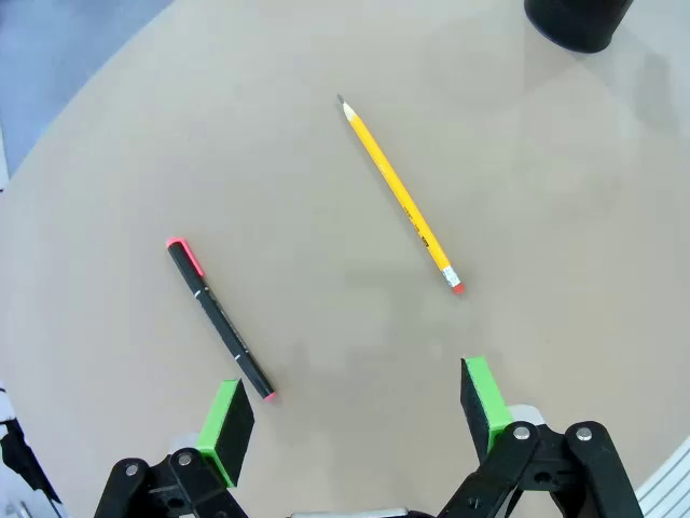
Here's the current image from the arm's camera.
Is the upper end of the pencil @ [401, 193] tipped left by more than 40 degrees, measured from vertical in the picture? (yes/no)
No.
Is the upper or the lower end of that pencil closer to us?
Lower.
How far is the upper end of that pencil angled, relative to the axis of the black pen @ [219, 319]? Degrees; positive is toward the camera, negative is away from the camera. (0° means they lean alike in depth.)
-2
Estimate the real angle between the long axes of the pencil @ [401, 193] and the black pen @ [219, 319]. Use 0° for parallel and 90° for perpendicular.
7 degrees.
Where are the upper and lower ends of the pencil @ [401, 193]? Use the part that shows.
[337, 95] and [460, 293]
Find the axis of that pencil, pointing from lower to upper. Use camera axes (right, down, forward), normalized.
(-0.48, -0.86, 0.19)
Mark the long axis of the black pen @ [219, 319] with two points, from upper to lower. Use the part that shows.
[172, 237] and [271, 398]
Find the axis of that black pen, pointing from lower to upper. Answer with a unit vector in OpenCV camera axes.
(-0.58, -0.79, 0.19)
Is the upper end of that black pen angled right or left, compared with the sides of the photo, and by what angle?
32 degrees left.
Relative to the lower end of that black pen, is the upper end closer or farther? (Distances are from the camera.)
Farther.
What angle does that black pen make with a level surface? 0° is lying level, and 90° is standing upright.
0 degrees.
